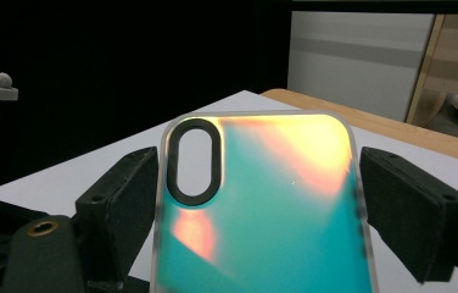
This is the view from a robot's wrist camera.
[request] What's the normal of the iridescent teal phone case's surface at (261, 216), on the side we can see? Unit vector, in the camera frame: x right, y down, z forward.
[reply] x=-0.05, y=-0.32, z=-0.95
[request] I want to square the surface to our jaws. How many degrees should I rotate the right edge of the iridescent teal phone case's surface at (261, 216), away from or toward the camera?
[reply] Turn it away from the camera by 2 deg.
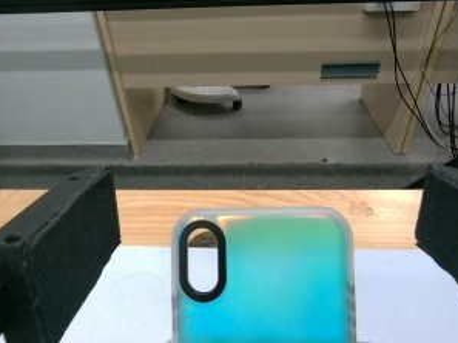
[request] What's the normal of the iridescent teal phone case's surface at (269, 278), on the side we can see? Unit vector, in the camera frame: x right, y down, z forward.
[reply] x=-0.04, y=-0.01, z=-1.00
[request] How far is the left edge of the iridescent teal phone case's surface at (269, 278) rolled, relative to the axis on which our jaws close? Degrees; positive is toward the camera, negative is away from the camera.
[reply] -1
